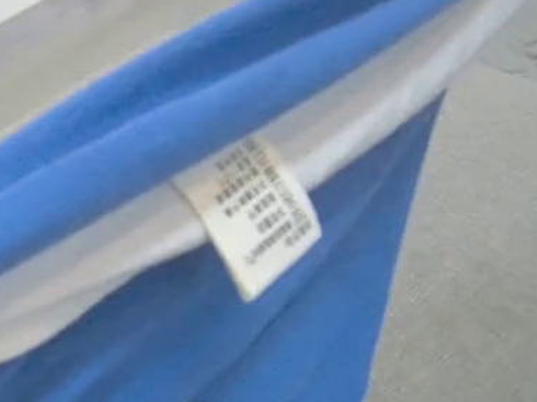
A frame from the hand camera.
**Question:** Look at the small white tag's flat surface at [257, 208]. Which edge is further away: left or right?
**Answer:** right

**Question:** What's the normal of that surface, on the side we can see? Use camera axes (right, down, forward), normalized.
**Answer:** [0.74, -0.16, -0.66]

